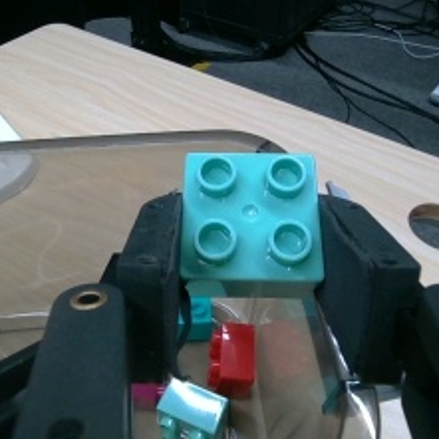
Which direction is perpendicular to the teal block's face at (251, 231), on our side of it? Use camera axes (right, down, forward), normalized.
(-0.03, -0.40, -0.92)
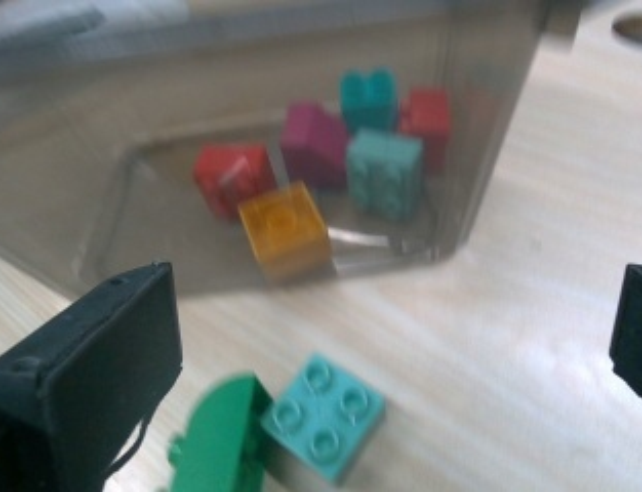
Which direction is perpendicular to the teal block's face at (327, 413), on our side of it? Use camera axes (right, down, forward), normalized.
(-0.15, -0.55, -0.82)
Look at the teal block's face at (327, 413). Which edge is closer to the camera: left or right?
The right edge
